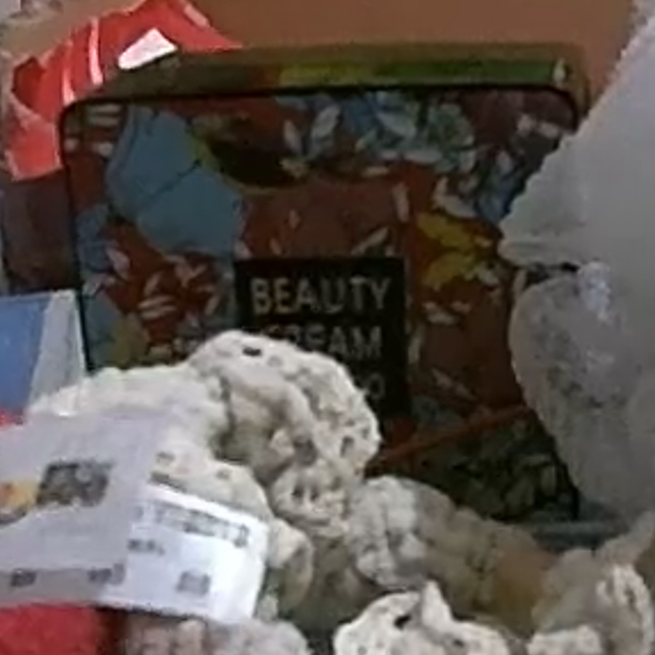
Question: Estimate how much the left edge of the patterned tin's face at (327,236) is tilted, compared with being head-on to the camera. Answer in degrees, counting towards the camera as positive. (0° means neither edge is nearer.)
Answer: -12

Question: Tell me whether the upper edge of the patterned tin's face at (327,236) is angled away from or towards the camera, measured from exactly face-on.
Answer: towards

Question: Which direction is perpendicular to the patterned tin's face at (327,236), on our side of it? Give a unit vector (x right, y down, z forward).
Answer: (-0.19, 0.31, -0.93)

